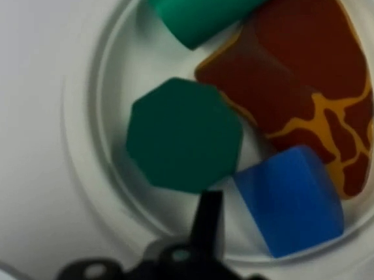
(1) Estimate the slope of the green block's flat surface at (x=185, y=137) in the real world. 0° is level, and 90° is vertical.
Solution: 10°
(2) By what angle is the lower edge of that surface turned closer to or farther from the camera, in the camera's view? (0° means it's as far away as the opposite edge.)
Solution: 2° farther
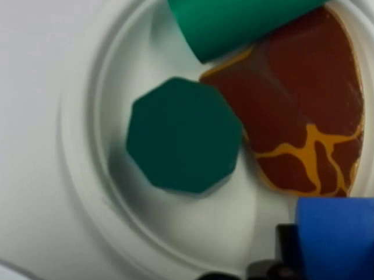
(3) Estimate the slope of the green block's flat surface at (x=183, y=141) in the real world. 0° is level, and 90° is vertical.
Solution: 6°
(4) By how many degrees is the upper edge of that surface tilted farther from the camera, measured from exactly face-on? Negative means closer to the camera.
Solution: 6
